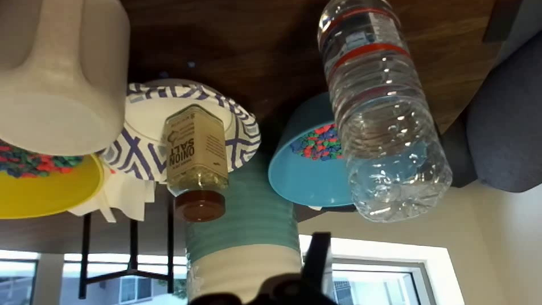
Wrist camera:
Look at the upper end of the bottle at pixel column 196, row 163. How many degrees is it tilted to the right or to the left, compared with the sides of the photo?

2 degrees to the left

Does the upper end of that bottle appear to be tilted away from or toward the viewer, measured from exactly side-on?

Away from the viewer

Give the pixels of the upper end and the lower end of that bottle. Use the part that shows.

column 194, row 104 and column 199, row 222

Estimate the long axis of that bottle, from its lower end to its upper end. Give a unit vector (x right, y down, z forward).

(-0.08, -0.91, 0.40)

